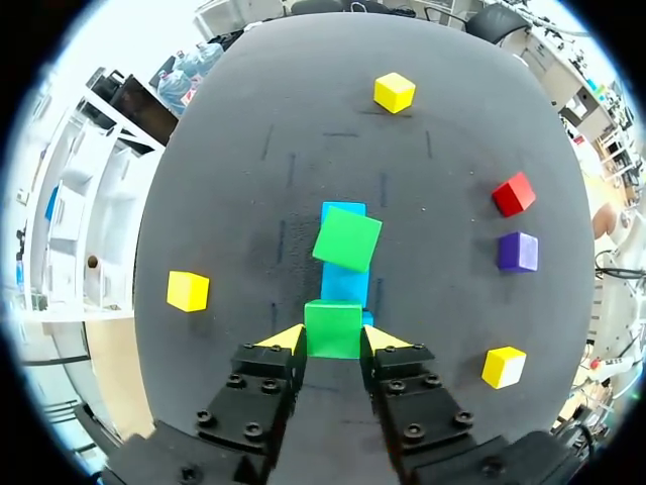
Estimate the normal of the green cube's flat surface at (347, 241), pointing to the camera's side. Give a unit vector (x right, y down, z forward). (-0.13, -0.17, -0.98)
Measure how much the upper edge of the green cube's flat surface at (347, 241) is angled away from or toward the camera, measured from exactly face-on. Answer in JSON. {"direction": "away", "degrees": 10}
